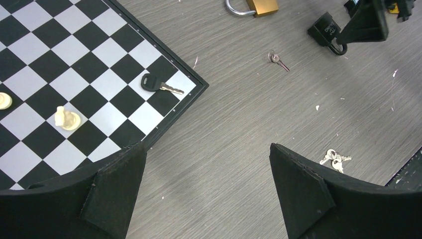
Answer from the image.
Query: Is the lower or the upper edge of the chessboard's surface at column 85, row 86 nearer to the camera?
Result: the lower edge
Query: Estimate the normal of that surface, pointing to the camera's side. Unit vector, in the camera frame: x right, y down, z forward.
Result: x=0.22, y=-0.23, z=-0.95
